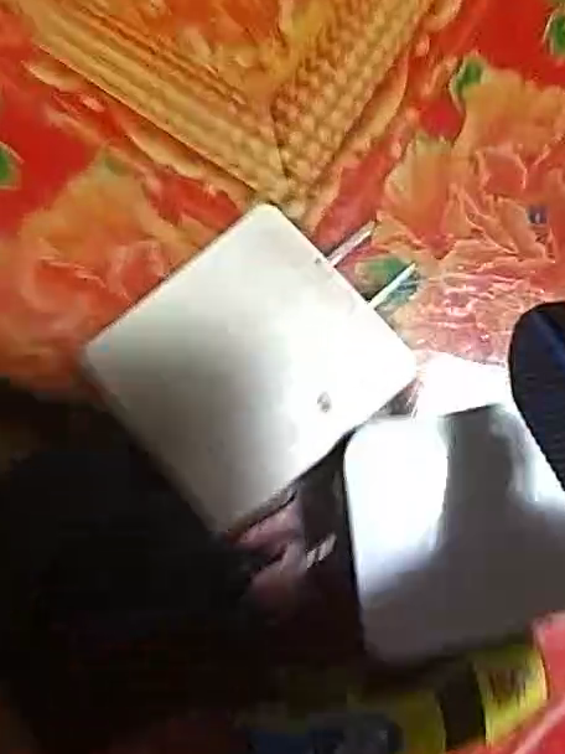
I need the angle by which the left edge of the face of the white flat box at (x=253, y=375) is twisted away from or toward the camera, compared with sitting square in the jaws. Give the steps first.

Normal (right, down, forward): x=0.03, y=-0.14, z=-0.99
Line between the fingertips: x=0.99, y=-0.02, z=0.14
Result: Away by 6 degrees.

